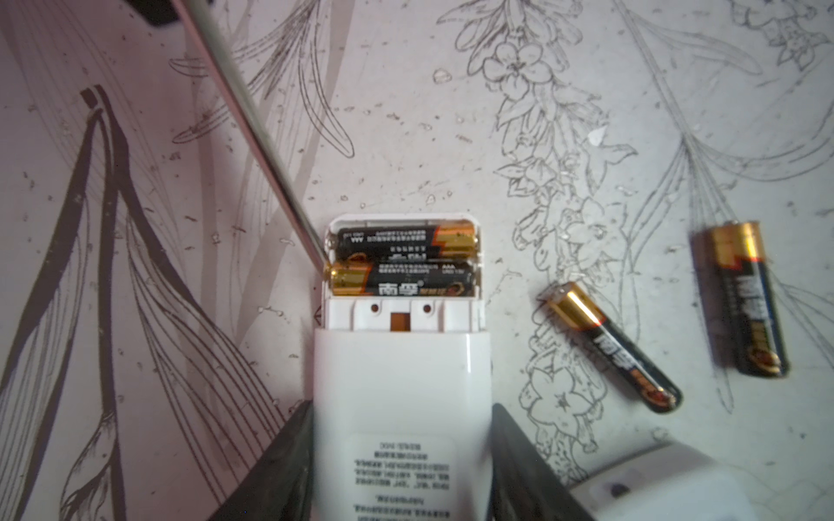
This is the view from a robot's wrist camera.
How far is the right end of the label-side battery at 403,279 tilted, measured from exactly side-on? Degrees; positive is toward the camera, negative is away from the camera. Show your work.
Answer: Ends: right 475,280; left 330,279
Axis, left to right (right, down, forward): (1.00, 0.00, -0.02)
Result: 4
